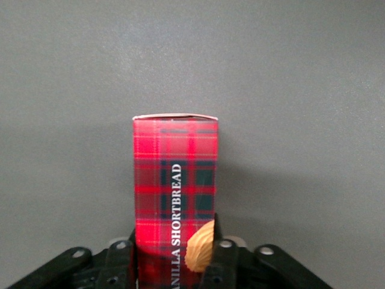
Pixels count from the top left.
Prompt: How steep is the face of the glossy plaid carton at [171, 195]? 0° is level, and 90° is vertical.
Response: 2°.

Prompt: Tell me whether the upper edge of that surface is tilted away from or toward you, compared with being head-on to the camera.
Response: Toward.

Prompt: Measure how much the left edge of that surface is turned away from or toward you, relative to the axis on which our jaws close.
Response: Away by 1°.

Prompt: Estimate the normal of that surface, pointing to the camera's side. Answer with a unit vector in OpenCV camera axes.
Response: (-0.01, 0.12, -0.99)

